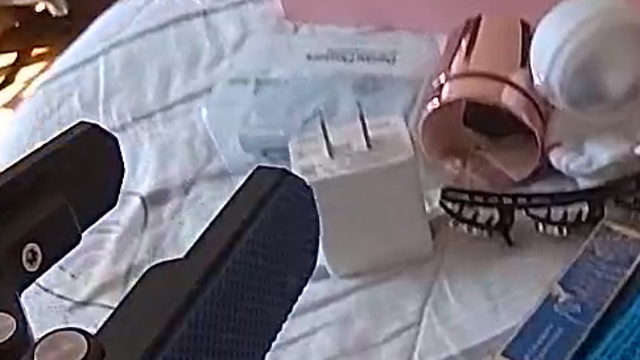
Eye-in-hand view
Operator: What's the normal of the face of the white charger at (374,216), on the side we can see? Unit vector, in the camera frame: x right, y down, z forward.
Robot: x=0.12, y=0.66, z=-0.75
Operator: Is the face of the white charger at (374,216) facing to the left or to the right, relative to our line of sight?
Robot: to the right
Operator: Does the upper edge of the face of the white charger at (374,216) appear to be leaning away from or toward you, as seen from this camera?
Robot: toward me
